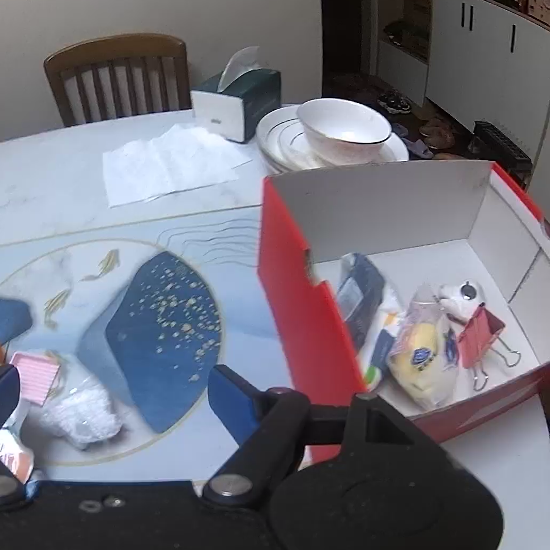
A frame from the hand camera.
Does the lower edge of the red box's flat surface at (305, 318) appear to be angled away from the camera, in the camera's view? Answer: yes
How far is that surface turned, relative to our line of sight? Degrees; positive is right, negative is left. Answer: -71
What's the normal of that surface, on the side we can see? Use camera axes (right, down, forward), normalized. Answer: [-0.95, 0.14, -0.27]
